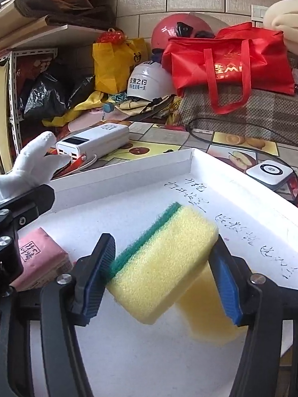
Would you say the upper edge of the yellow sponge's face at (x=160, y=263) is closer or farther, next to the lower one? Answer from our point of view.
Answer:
Farther.
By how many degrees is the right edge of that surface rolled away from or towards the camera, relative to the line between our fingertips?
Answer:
Towards by 4°.
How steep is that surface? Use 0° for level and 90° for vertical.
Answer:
27°.
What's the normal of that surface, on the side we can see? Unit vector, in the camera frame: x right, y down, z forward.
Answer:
[-0.11, -0.47, -0.87]
